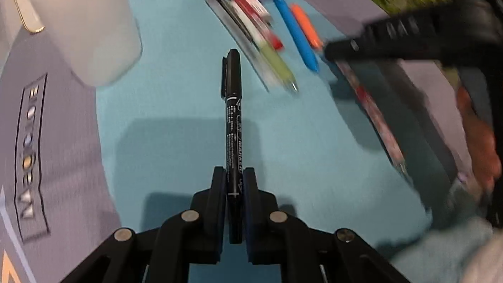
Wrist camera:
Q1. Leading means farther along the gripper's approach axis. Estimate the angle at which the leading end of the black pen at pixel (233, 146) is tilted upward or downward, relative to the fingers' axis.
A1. 45° up

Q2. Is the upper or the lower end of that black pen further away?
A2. upper

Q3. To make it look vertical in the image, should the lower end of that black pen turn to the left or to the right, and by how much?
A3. turn it 2° left

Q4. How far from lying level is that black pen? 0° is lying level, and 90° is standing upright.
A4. 0°

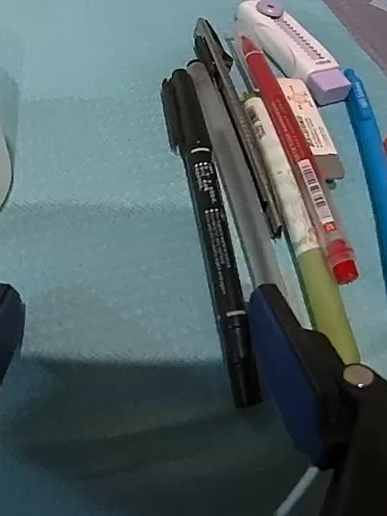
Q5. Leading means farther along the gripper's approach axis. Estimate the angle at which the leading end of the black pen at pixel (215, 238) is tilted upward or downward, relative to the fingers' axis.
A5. 41° up

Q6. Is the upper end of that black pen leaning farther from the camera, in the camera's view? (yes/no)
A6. yes

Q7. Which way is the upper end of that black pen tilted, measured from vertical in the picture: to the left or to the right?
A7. left

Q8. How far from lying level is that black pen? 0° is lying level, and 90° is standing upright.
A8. 1°

